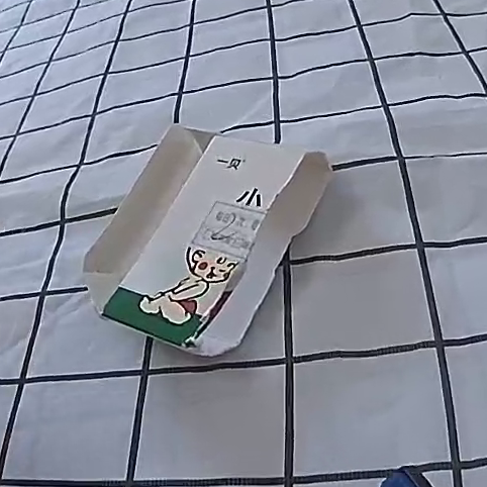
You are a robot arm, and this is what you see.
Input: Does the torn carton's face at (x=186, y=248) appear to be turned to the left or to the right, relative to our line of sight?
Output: To the left.
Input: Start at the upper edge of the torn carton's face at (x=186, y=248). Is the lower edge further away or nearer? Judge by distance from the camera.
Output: Nearer.
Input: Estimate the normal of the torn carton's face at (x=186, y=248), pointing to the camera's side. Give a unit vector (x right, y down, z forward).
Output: (-0.28, -0.60, -0.74)
